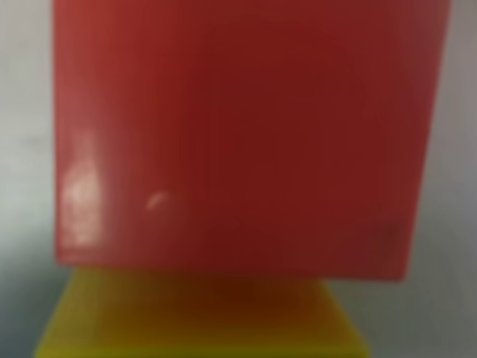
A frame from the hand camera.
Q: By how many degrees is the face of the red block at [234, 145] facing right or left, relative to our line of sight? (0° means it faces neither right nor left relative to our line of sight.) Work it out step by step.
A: Normal (right, down, forward): x=0.10, y=0.10, z=-0.99
Result: 5 degrees right
